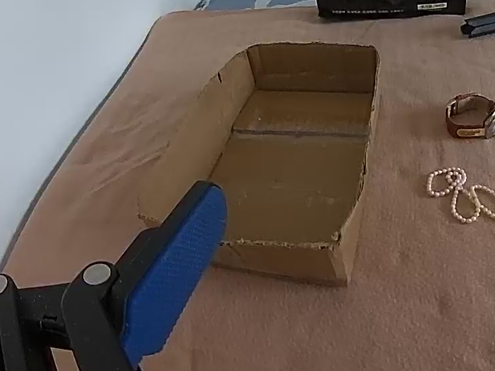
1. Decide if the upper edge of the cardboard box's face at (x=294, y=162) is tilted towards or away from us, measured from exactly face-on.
Away.
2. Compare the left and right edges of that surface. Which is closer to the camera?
Right.
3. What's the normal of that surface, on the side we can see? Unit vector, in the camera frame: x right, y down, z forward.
[-0.26, -0.66, -0.70]
